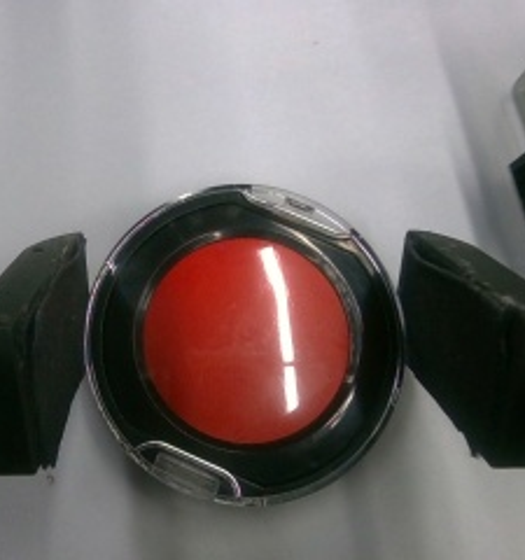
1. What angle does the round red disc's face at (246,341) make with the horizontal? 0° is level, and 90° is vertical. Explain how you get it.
Normal (right, down, forward): x=0.11, y=-0.29, z=-0.95
Up: x=0.13, y=-0.30, z=-0.95
Result: 1 degree.
